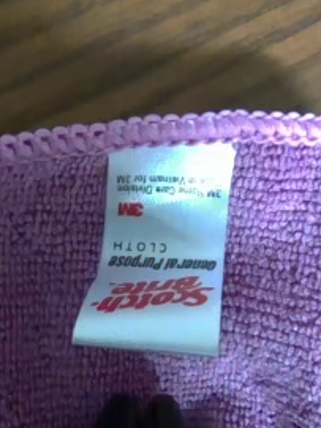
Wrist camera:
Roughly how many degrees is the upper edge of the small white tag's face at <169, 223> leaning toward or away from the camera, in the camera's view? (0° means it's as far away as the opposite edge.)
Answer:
6° toward
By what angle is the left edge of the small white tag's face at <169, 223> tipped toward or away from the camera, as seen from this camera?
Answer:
14° toward
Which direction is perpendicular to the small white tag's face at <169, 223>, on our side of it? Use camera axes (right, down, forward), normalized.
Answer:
(0.22, 0.08, -0.97)
